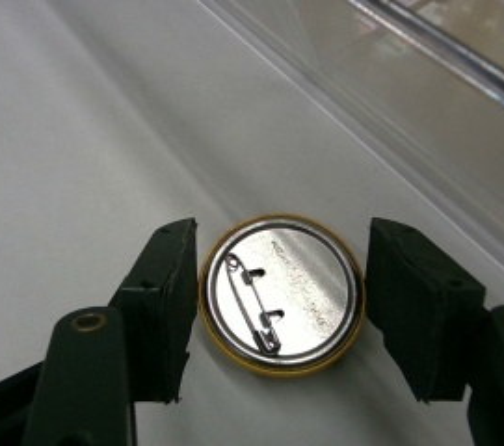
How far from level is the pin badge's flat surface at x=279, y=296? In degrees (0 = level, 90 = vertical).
1°
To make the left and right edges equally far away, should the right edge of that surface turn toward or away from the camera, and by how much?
turn it toward the camera by 4°
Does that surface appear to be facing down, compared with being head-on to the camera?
no
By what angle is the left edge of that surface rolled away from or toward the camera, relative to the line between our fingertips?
away by 1°
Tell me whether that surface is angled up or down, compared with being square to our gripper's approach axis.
up
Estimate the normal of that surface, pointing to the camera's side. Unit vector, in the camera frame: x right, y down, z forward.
[0.00, -0.45, -0.89]
